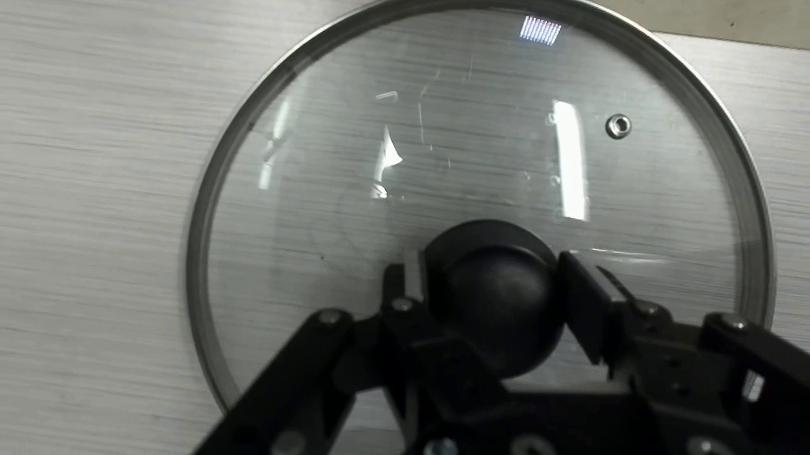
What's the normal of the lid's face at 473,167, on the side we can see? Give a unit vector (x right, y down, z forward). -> x=-0.01, y=0.09, z=-1.00
